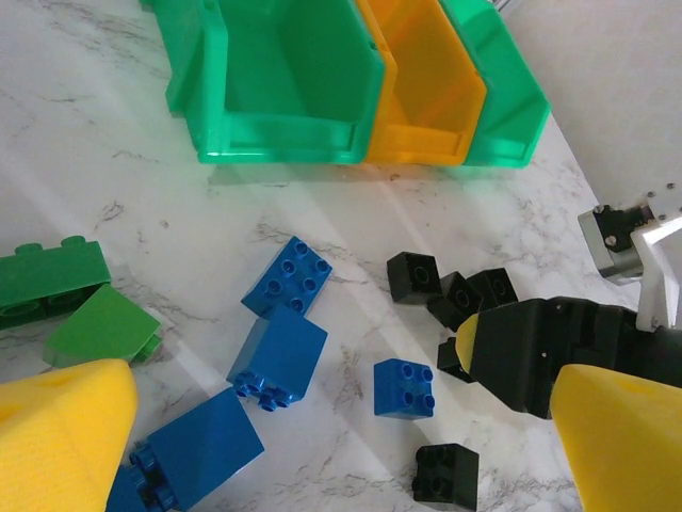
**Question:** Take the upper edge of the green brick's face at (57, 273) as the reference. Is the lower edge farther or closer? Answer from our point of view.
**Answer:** closer

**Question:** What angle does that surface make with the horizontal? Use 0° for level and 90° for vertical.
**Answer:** 1°

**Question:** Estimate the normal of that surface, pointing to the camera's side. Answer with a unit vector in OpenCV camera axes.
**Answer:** [0.53, -0.41, -0.74]

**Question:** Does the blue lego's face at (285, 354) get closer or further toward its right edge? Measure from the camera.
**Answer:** further

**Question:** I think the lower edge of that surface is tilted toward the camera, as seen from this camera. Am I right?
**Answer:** yes

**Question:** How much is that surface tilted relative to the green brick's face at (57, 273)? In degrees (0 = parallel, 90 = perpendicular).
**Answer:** 1°

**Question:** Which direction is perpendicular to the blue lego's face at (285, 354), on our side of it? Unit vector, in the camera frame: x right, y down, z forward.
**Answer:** [0.54, -0.40, -0.74]

